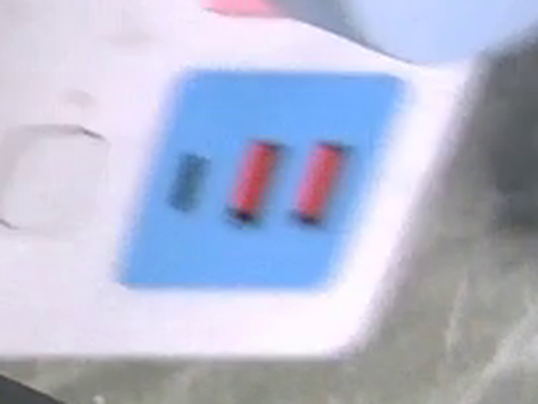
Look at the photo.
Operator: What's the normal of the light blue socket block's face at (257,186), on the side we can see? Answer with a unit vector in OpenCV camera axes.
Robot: [0.58, 0.45, -0.68]
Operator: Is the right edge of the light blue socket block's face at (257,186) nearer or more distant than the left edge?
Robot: More distant
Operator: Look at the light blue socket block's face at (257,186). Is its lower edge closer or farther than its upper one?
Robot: Farther
